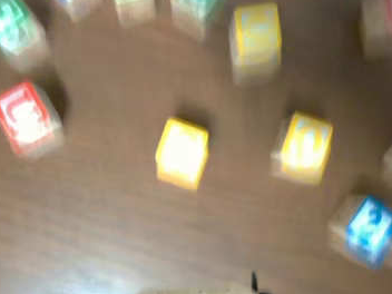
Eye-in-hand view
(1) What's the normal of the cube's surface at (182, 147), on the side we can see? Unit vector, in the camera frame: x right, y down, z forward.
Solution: [0.04, -0.02, -1.00]
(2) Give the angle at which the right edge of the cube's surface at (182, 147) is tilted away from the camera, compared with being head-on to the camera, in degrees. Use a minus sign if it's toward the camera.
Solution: 0
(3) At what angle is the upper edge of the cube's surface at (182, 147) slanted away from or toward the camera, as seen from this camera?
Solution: Away from the camera by 1°
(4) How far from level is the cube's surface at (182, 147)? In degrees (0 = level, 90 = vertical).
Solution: 4°
